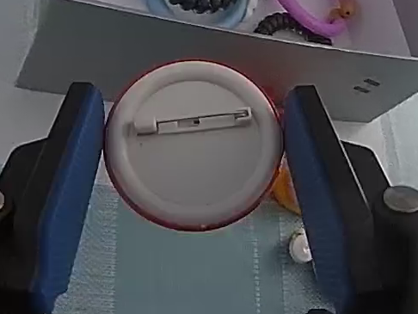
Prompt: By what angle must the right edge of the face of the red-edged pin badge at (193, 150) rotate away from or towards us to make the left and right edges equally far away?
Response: turn it 1° towards us

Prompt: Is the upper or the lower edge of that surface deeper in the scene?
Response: upper

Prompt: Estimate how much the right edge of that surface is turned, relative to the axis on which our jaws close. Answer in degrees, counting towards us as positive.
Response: 0

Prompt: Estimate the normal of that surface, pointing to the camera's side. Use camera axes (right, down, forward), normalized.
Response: x=0.05, y=-0.21, z=-0.98

